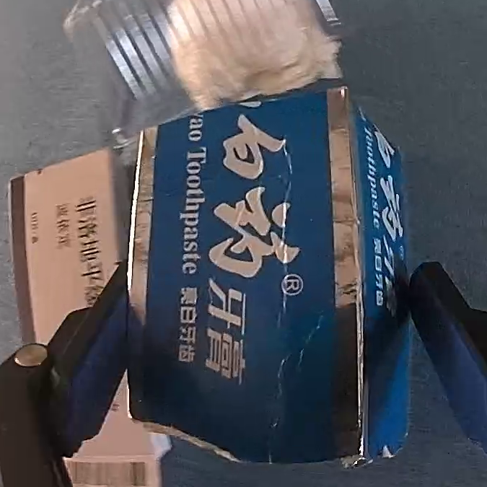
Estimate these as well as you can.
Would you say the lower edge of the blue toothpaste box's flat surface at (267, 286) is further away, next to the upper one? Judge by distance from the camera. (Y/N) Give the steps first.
Normal (right, down, forward): x=-0.26, y=-0.24, z=-0.94
Result: N
